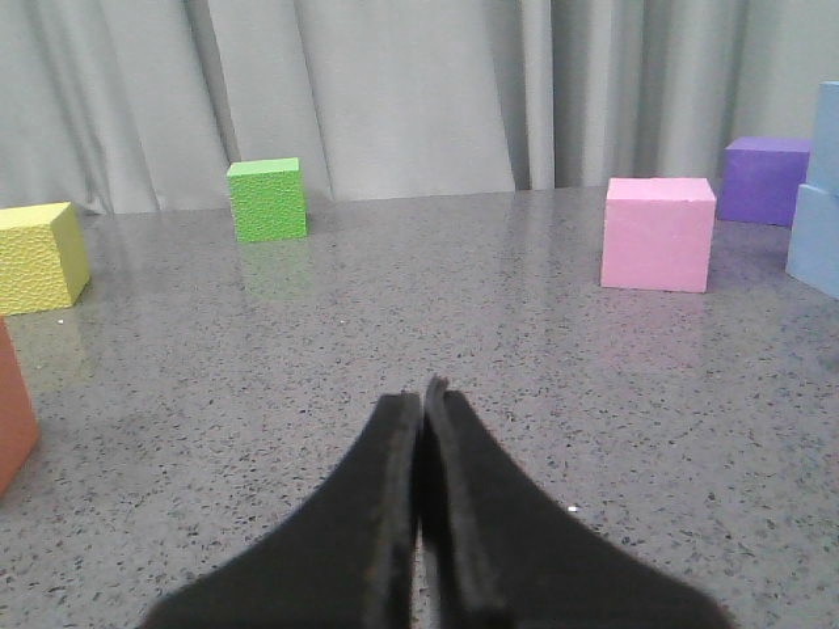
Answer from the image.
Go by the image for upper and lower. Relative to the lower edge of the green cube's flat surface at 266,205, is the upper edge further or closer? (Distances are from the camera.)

Closer.

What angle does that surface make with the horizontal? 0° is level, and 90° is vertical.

88°.

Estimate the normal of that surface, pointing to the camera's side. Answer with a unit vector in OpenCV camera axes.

[0.18, 0.42, -0.89]

